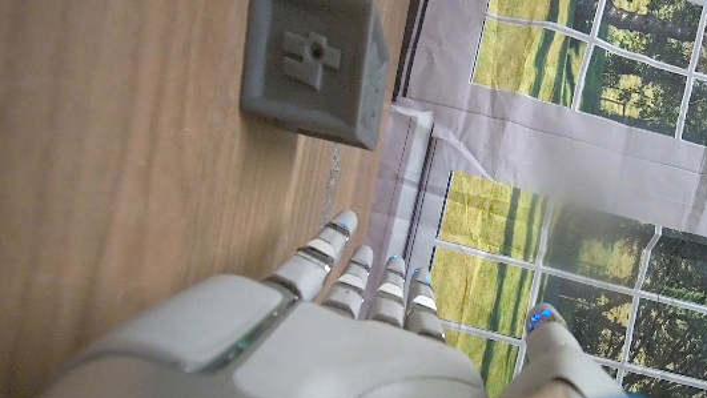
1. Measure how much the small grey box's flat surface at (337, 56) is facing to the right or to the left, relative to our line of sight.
To the left by 17 deg
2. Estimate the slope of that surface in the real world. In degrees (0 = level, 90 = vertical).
89 deg
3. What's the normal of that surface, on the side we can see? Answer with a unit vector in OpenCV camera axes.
[-0.25, 0.01, -0.97]
